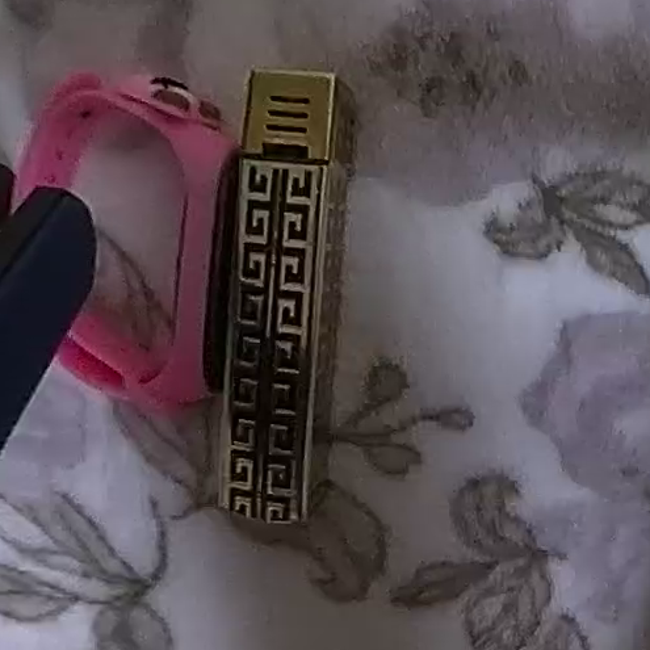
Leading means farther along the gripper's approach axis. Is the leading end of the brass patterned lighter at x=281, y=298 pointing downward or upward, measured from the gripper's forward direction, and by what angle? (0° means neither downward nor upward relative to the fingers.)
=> Up by 55 degrees.
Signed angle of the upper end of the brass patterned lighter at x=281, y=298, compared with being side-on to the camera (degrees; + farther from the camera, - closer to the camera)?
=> -5
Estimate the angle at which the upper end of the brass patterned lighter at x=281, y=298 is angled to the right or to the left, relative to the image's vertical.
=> Right by 5 degrees.
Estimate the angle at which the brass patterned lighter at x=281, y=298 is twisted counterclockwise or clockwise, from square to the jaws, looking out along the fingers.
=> CW by 5 degrees.
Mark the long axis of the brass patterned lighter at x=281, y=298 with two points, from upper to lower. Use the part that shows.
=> x=303, y=71 and x=265, y=523
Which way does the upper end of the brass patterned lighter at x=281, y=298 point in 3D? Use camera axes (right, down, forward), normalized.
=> (0.09, -0.99, -0.11)
